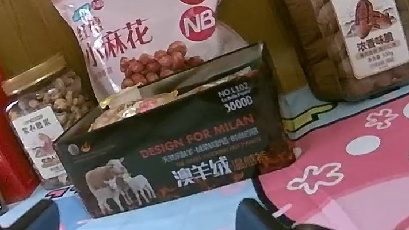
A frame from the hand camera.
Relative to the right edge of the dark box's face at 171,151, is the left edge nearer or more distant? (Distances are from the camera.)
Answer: more distant
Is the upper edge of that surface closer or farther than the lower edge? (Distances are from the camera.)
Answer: closer
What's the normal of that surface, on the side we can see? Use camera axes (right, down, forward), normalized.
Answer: x=-0.15, y=0.35, z=-0.93
